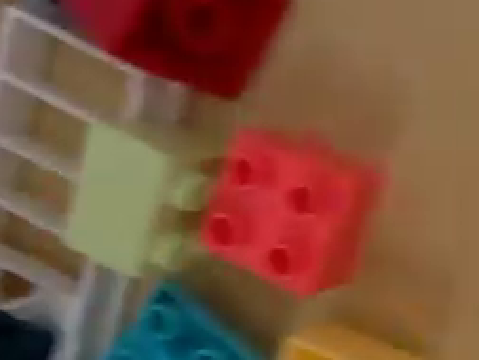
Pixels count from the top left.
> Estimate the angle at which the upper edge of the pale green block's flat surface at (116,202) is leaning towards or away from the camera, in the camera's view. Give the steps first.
Normal (right, down, forward): x=-0.56, y=0.05, z=-0.83
Result: Towards the camera by 7°.
